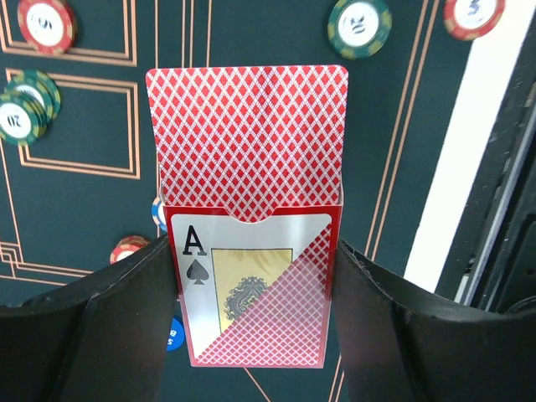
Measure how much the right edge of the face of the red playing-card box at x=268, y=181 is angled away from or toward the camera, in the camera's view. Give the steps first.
Normal (right, down, forward): x=-0.03, y=0.39, z=-0.92
Result: 2° toward
